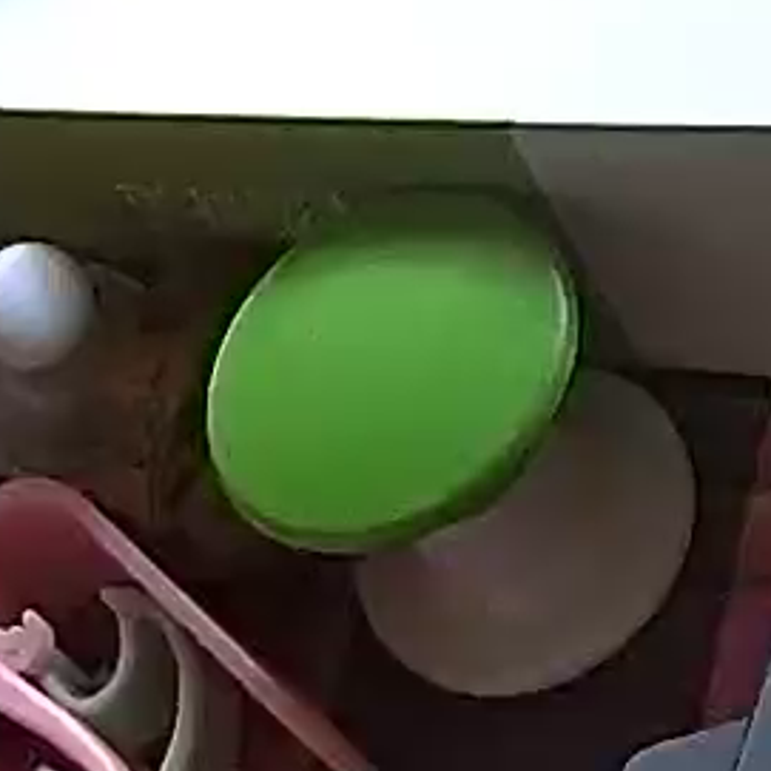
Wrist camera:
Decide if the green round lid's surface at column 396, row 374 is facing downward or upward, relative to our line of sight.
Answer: upward
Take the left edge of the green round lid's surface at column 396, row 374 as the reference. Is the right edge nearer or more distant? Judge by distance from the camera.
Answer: nearer
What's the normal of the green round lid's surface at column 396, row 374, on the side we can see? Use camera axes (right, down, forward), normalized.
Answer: (-0.44, -0.52, -0.73)
